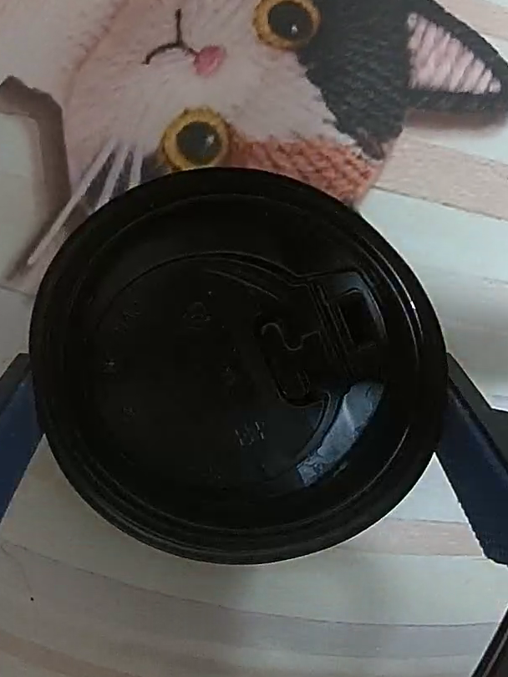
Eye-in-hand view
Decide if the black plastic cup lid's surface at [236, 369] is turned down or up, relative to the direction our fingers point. up
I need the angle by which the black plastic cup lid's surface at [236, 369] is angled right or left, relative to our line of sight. 3 degrees left
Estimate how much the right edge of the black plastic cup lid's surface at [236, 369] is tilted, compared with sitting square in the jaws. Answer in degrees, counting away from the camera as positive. -4
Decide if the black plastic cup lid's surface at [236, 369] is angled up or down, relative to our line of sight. down
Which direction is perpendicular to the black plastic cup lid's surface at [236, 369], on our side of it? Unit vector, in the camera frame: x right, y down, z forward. (-0.02, 0.13, -0.99)
